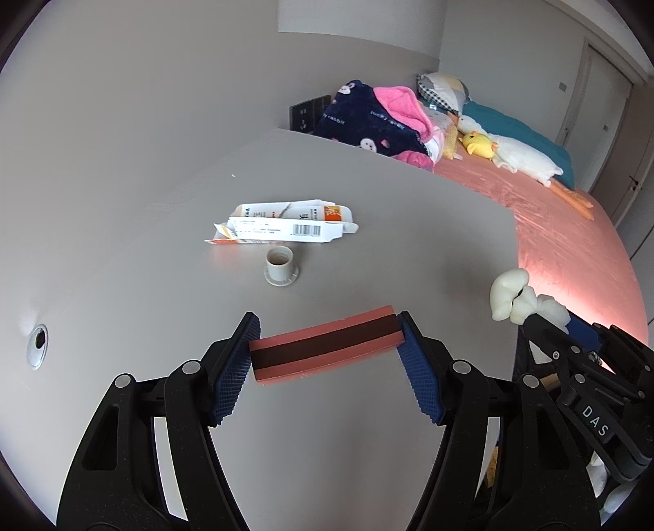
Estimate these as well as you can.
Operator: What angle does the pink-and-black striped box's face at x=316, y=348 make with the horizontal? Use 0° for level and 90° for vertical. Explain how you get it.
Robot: Normal (right, down, forward): [0.02, -0.47, -0.88]
Up: [0.05, -0.62, -0.79]
Result: 10°.
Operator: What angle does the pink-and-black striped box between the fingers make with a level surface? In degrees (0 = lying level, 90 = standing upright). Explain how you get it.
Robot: Ends: left x=251, y=364; right x=400, y=323
Axis, right to left (right, down, forward): [-0.96, 0.24, -0.14]
Up: [0.05, -0.62, -0.79]
Result: 5°.
